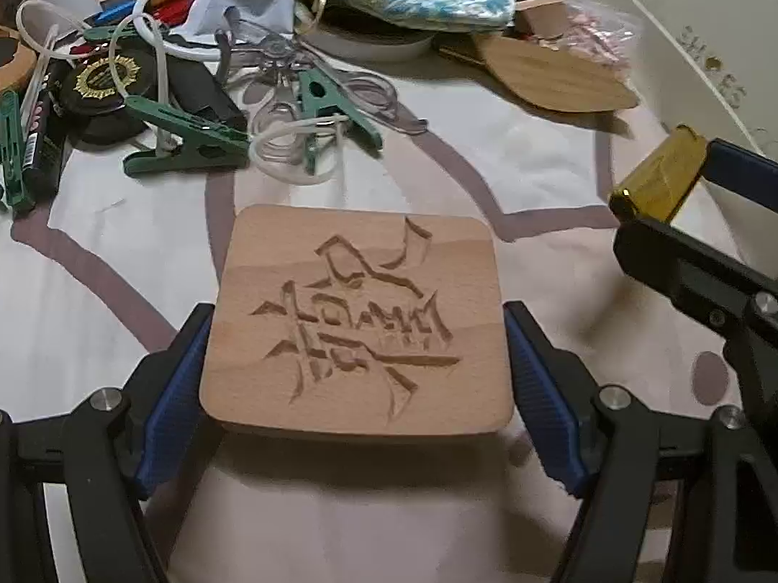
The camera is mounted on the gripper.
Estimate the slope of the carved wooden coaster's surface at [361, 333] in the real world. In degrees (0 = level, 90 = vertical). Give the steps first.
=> Normal (right, down, forward): [0.13, -0.47, -0.88]
Up: [0.20, -0.38, -0.90]
Result: 6°
